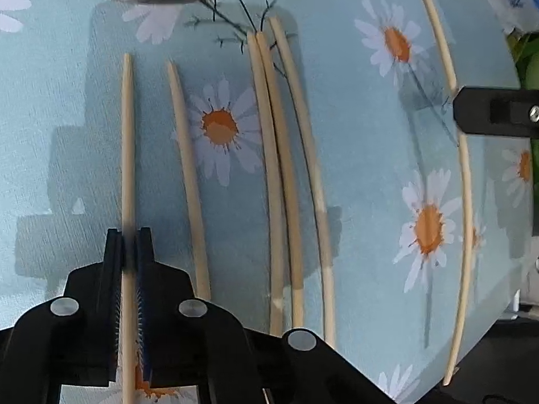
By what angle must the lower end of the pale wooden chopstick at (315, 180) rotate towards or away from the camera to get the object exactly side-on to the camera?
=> 0 degrees.
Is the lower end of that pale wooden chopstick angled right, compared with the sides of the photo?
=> Yes.
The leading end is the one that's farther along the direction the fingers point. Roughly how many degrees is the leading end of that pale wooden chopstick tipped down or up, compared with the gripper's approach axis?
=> 65 degrees up.
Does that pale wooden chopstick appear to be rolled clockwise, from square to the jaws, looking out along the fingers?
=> No.
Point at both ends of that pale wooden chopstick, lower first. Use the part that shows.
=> (329, 347) and (274, 16)
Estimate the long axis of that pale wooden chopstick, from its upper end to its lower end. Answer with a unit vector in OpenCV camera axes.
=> x=0.17, y=0.99, z=0.04
